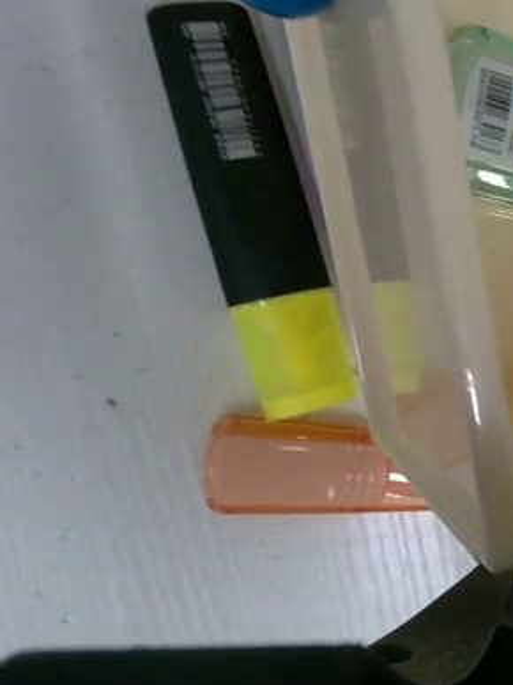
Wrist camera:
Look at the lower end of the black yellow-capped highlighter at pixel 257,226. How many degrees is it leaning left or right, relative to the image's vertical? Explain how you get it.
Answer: Ends: lower 313,410; upper 190,3
Result: 17 degrees right
